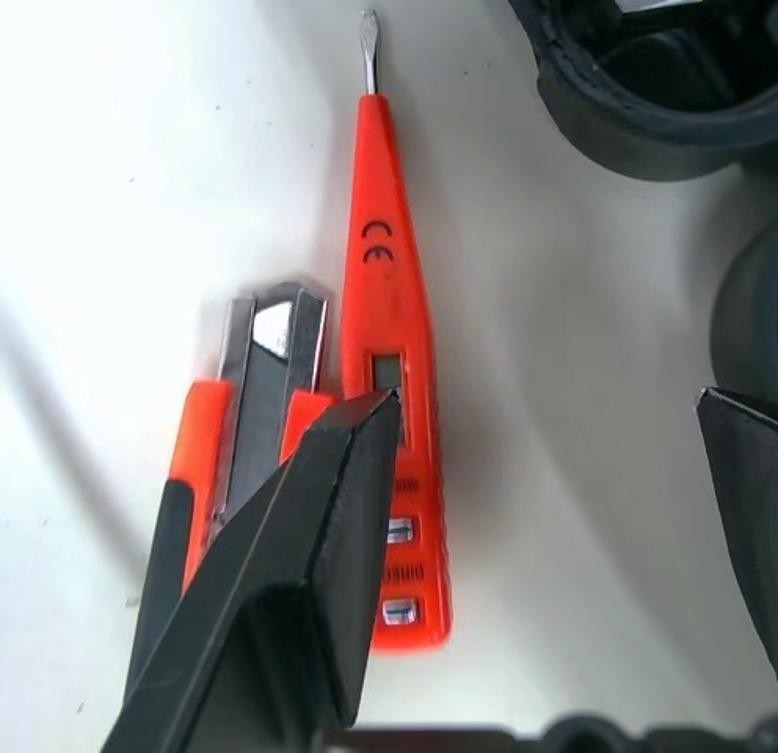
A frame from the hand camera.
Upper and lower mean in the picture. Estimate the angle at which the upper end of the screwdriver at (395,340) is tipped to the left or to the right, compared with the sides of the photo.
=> left by 7°
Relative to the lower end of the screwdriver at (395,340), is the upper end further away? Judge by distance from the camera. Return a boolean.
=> true
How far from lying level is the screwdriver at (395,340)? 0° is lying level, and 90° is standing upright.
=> 4°
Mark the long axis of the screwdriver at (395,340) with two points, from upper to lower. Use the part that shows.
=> (354,10) and (435,646)
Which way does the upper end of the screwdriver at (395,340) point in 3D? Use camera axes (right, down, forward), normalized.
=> [-0.12, -0.99, 0.08]
